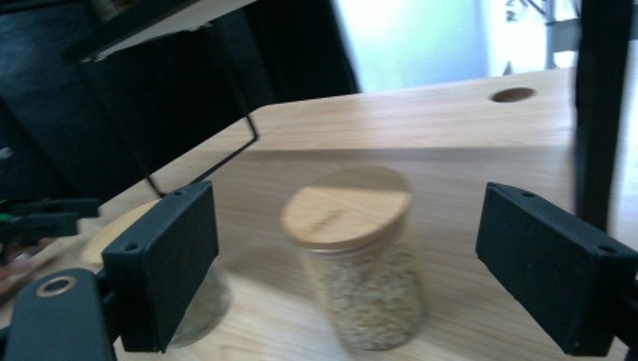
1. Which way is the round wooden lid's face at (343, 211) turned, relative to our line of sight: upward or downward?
Up.
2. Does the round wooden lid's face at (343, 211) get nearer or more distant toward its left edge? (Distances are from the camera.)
More distant.
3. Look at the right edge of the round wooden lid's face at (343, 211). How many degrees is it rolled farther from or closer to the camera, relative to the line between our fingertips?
Closer by 18 degrees.
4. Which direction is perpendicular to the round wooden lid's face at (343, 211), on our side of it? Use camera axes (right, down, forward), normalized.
[-0.29, -0.84, -0.46]
